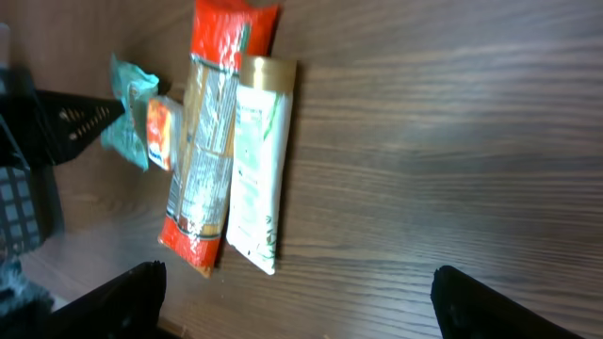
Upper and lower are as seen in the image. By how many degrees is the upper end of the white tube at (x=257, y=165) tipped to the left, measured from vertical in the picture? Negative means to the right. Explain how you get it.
Ends: upper (x=265, y=57); lower (x=248, y=273)
Result: -4

